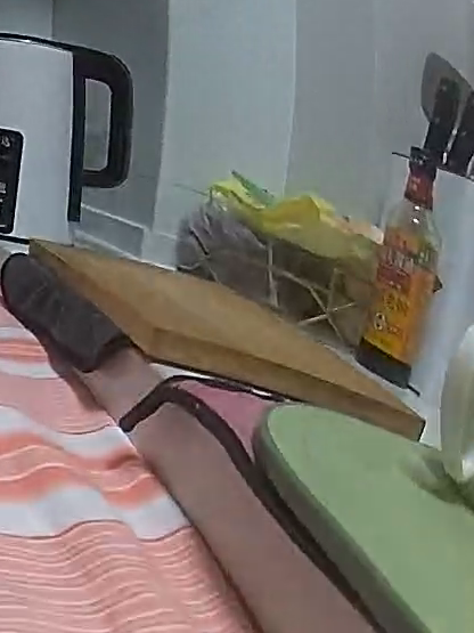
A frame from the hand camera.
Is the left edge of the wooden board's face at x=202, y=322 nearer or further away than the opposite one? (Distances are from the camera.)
nearer
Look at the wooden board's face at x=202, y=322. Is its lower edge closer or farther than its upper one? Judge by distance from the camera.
closer
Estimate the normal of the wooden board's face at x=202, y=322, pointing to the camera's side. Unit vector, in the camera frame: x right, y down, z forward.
[0.29, -0.95, -0.14]
